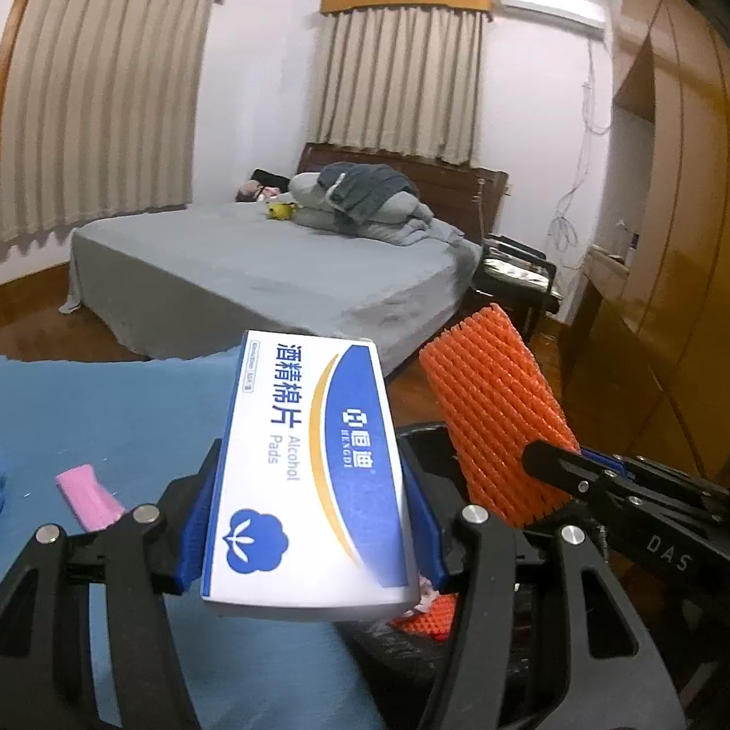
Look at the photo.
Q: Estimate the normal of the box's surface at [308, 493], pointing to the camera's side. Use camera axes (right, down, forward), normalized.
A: x=0.23, y=-0.72, z=-0.65
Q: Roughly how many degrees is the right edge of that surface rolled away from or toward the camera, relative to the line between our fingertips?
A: 6° away
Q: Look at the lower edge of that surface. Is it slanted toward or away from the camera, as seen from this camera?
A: toward
